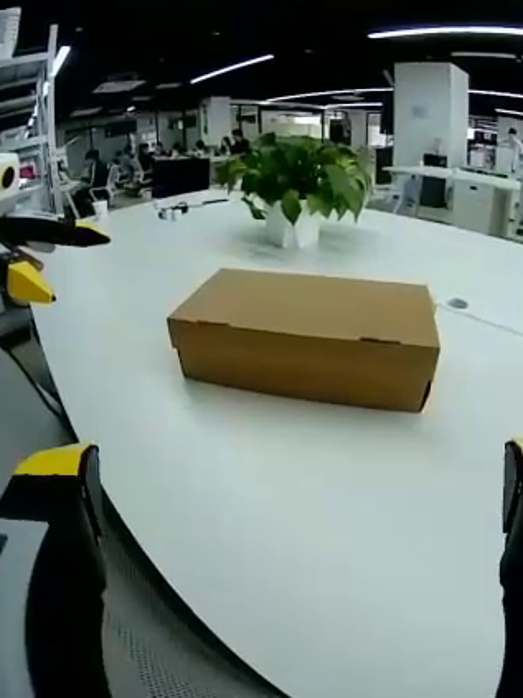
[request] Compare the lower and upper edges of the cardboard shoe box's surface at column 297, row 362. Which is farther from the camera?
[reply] lower
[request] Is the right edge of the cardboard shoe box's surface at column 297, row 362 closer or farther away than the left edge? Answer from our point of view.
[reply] closer
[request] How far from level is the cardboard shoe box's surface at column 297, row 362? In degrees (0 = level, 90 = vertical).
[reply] 89 degrees
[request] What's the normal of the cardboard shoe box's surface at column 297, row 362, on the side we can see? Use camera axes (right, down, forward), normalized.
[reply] [-0.32, 0.58, -0.75]
